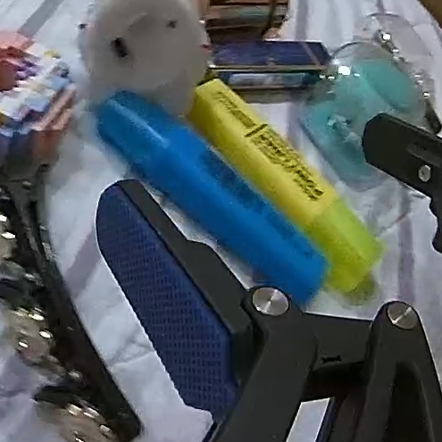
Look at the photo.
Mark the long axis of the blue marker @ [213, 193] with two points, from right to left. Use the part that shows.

[316, 289] and [103, 99]

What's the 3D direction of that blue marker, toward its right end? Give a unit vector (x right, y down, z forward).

x=0.75, y=0.66, z=0.00

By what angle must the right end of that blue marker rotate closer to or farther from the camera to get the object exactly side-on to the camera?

turn it farther from the camera by 2°

